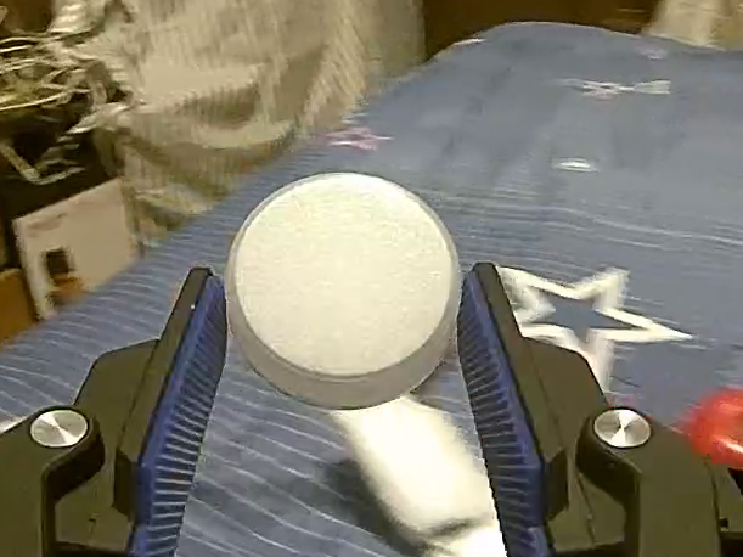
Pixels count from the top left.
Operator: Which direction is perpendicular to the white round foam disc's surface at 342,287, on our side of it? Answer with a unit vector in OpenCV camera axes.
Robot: [0.10, -0.37, -0.92]
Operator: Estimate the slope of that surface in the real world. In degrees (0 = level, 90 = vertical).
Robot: 37 degrees
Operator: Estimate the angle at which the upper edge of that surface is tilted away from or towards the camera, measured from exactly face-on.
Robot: Away from the camera by 21 degrees
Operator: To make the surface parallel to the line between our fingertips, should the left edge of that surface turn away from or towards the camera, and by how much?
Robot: Turn it away from the camera by 3 degrees
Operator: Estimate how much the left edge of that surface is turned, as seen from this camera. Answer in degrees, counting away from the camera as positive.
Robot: -4
